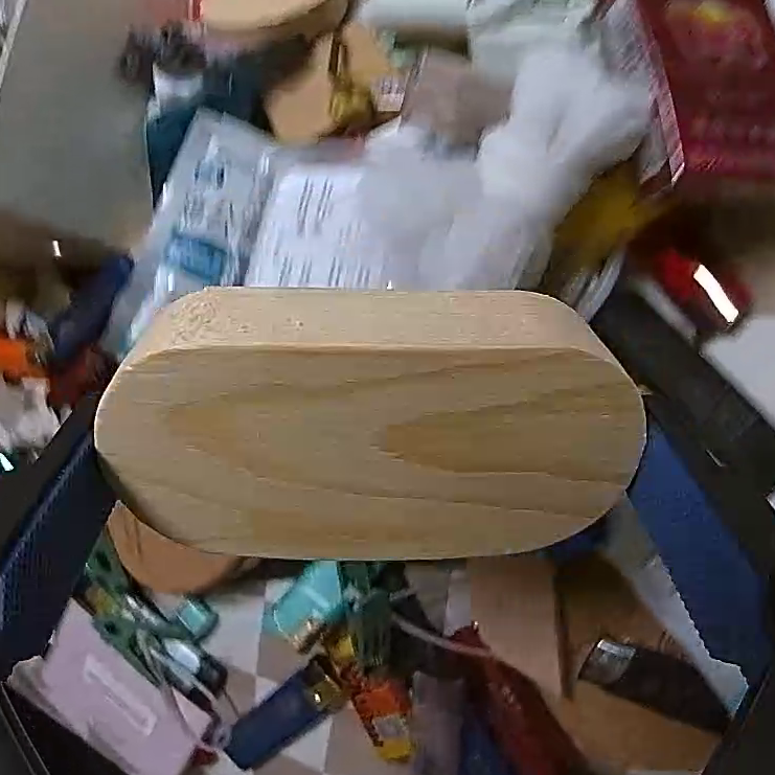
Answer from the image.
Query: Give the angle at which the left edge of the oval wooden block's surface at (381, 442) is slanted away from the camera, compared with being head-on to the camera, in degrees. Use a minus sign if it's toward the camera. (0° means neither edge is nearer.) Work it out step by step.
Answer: Normal (right, down, forward): [0.04, 0.56, -0.83]
Result: -2
